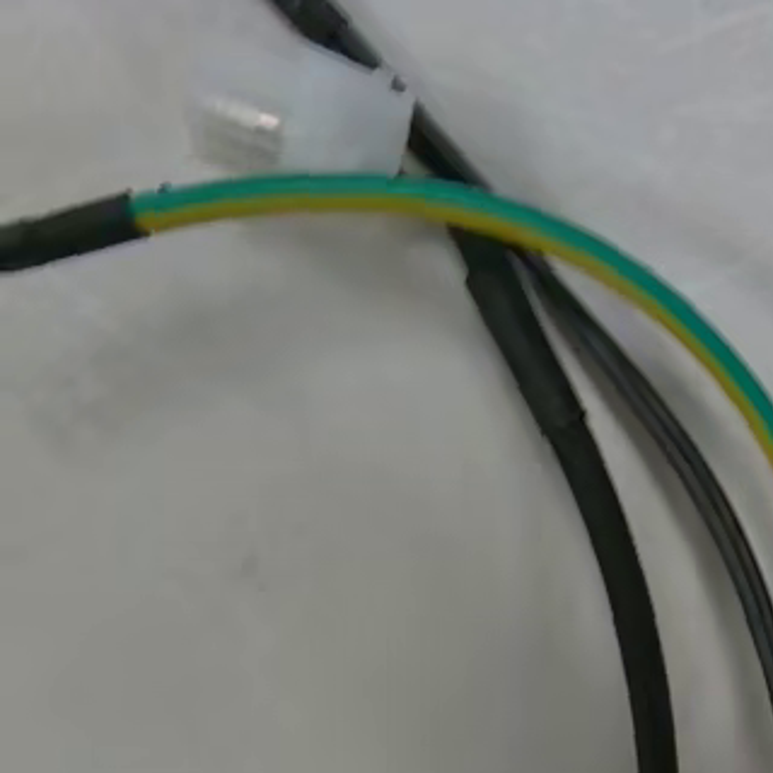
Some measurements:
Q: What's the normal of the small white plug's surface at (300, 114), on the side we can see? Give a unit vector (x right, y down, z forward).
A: (-0.27, -0.01, -0.96)
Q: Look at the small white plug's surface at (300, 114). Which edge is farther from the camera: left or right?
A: left
